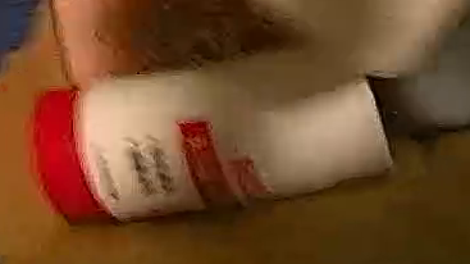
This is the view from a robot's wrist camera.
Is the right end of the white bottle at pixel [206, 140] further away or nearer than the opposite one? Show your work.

Ends: right [374, 98]; left [35, 165]
Axis, left to right (right, down, forward): (0.96, -0.24, -0.14)
Result: nearer

